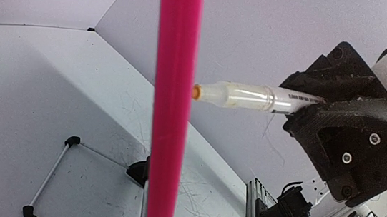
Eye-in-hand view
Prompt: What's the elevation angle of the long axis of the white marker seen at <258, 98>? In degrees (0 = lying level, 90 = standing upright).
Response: 27 degrees.

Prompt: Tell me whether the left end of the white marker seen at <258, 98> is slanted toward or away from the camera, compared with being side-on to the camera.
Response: Toward.

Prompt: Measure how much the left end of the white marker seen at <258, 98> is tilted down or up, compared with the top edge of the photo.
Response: 5 degrees up.

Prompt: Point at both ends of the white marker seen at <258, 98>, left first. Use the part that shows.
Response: <192, 94> and <324, 106>

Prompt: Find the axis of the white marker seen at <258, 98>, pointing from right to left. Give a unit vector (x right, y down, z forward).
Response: x=-0.85, y=0.00, z=-0.52

